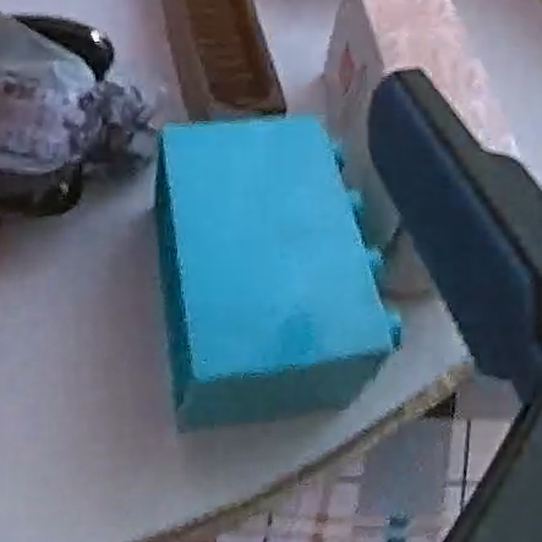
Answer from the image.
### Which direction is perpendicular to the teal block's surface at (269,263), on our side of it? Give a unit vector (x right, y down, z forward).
(0.16, -0.49, -0.86)

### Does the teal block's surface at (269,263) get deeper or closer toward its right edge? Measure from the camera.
Deeper.

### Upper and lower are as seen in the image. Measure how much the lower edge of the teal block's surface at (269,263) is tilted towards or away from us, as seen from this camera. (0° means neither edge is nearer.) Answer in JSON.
{"direction": "towards", "degrees": 30}

